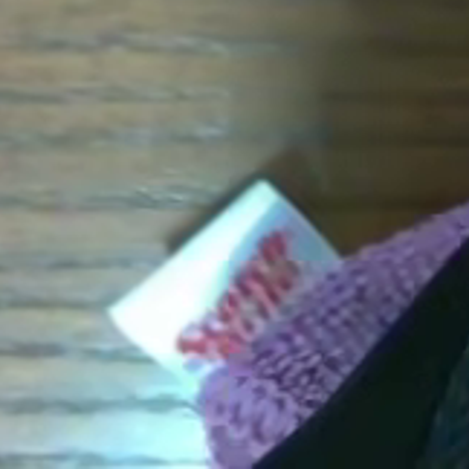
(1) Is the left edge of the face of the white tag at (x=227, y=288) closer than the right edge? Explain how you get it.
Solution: Normal (right, down, forward): (-0.28, 0.17, -0.95)
Result: No
